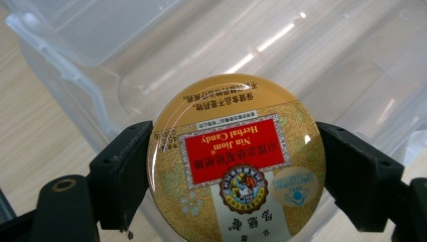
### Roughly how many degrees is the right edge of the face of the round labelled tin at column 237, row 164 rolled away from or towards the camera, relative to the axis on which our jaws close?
Away from the camera by 2°

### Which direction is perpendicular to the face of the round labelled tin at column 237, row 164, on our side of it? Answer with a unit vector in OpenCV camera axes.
(0.04, -0.15, -0.99)

